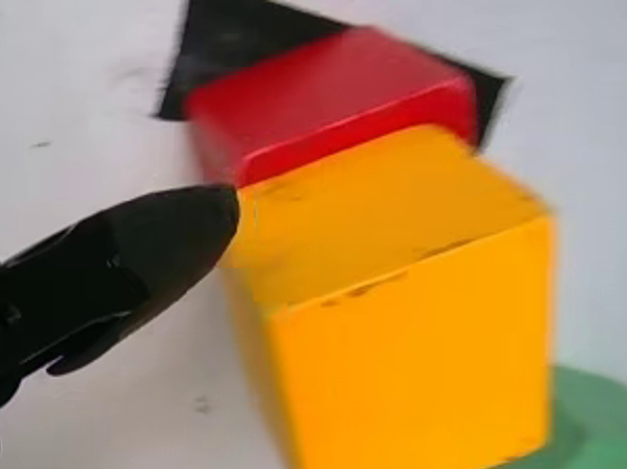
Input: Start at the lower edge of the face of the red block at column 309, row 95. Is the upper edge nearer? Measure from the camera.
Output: no
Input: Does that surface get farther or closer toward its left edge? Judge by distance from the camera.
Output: farther
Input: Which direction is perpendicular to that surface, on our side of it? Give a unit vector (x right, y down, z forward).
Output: x=-0.17, y=-0.86, z=-0.48
